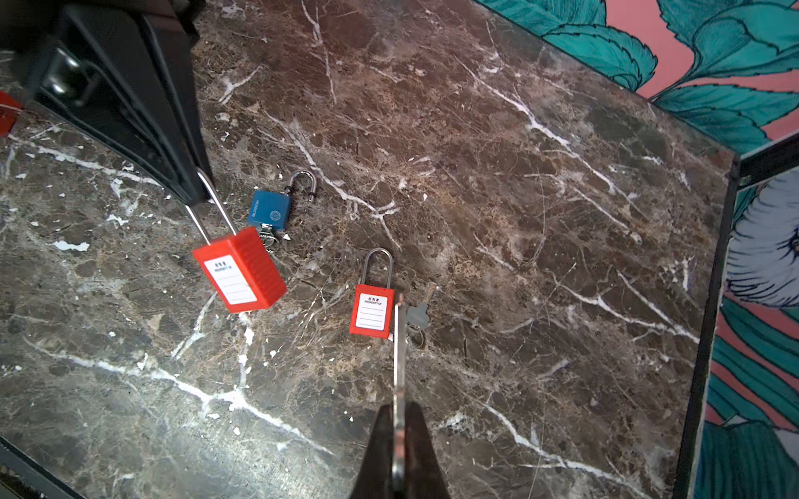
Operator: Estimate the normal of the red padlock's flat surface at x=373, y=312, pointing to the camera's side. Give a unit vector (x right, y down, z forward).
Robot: [0.10, -0.32, -0.94]
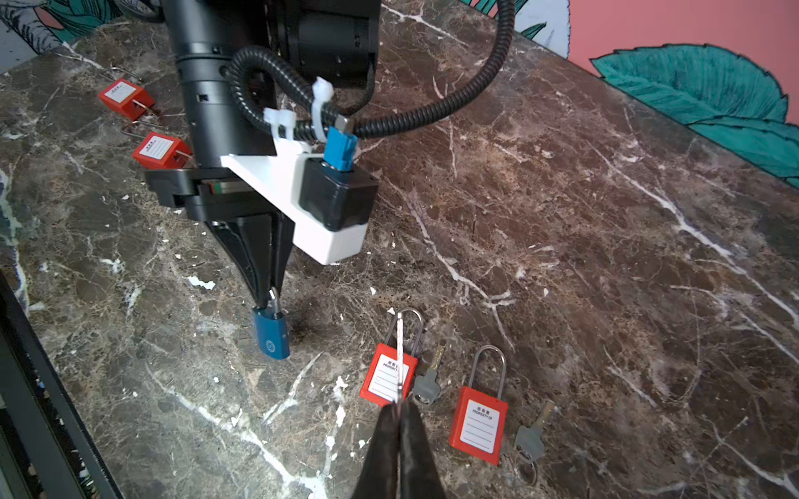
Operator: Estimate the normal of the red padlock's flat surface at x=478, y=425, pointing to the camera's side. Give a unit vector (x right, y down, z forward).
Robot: [0.02, -0.43, -0.90]
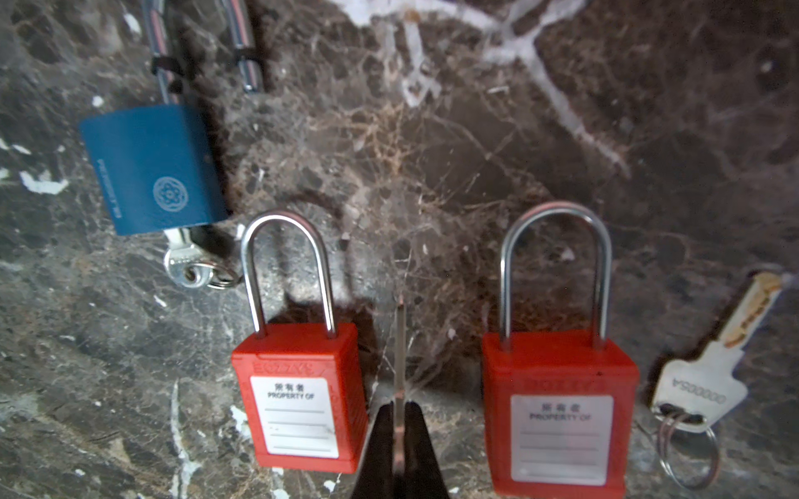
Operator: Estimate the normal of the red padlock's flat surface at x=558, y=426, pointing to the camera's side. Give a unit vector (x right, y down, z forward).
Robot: [-0.14, 0.24, -0.96]
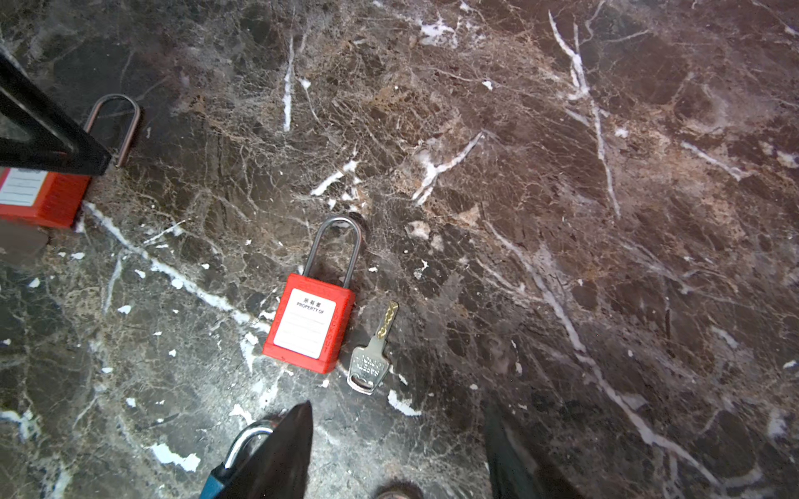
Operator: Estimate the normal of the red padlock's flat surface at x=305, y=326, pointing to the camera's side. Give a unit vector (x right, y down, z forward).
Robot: [-0.03, -0.27, -0.96]
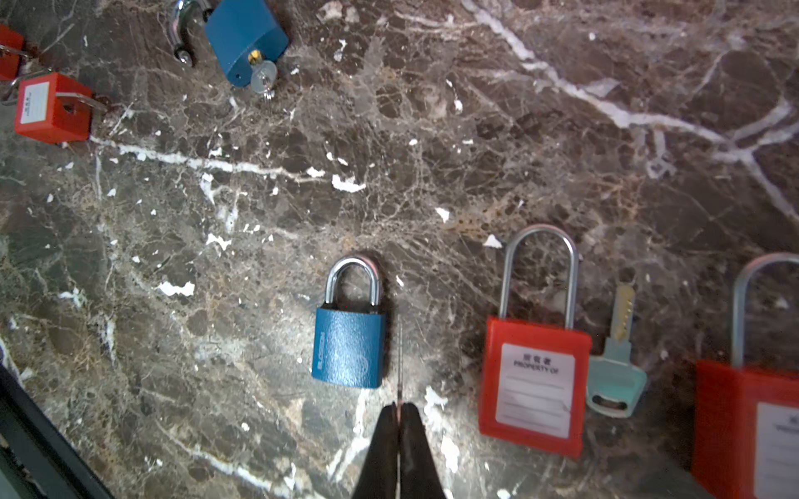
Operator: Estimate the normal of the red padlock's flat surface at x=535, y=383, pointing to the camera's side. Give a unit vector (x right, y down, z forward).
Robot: [-0.24, -0.09, -0.97]
